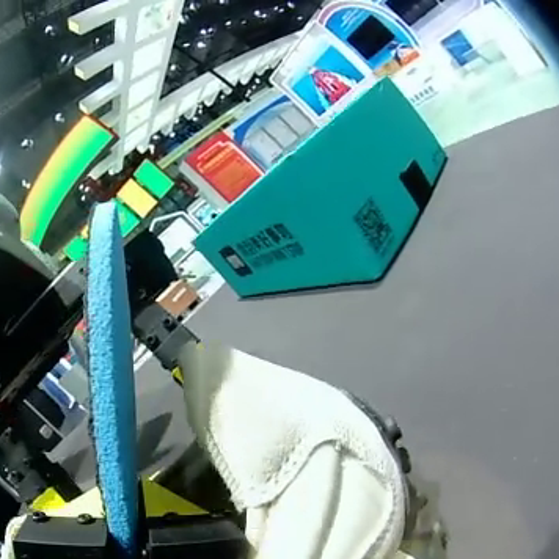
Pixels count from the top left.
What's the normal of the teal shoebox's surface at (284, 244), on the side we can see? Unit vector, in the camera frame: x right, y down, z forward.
[-0.62, 0.65, -0.44]
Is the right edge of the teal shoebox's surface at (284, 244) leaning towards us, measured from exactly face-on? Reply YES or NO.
YES
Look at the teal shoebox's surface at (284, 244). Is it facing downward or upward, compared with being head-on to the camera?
Down.
